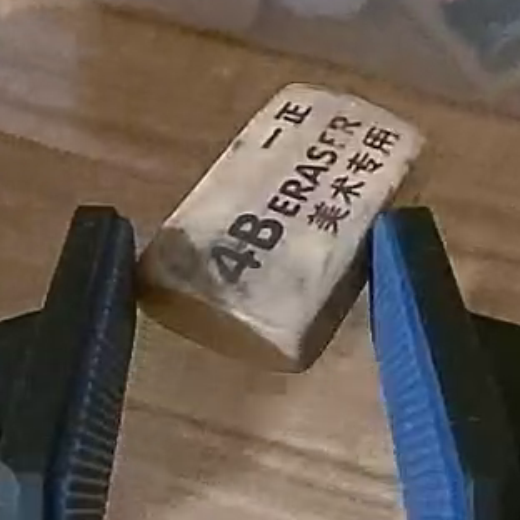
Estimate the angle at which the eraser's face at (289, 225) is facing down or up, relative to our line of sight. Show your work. Normal (right, down, forward): x=0.07, y=-0.63, z=-0.77
Result: 41° up
